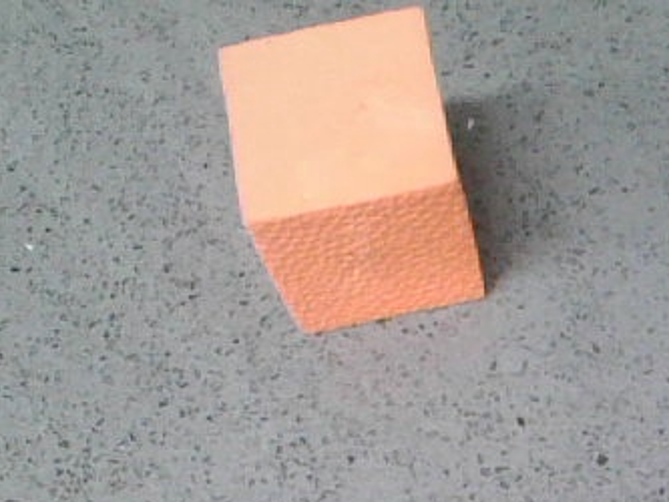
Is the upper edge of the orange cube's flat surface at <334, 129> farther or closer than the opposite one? farther
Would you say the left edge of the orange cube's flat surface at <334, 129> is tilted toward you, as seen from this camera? no
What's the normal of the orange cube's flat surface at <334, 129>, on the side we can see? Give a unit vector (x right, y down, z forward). [-0.22, -0.55, -0.80]
